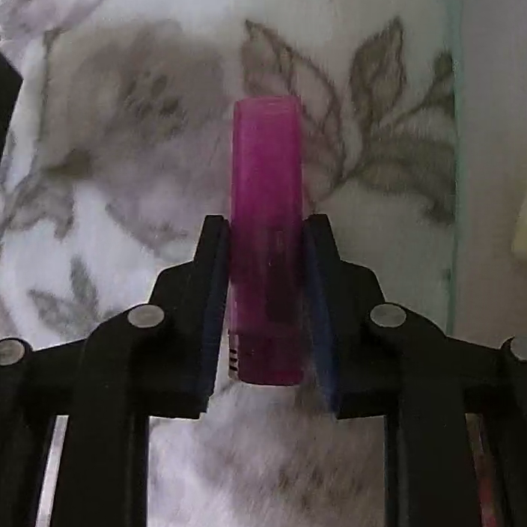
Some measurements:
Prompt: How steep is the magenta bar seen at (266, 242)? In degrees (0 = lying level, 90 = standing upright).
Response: 1 degree

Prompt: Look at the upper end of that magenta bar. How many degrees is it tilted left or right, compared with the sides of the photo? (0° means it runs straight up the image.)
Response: Left by 2 degrees

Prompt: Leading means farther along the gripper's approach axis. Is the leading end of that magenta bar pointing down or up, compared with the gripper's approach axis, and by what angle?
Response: Up by 57 degrees

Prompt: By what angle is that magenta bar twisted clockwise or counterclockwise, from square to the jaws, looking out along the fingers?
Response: Counterclockwise by 2 degrees

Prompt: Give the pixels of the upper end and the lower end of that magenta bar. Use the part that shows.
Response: (262, 97) and (270, 385)

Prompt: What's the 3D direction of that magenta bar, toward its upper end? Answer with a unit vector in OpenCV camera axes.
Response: x=-0.03, y=-1.00, z=-0.03

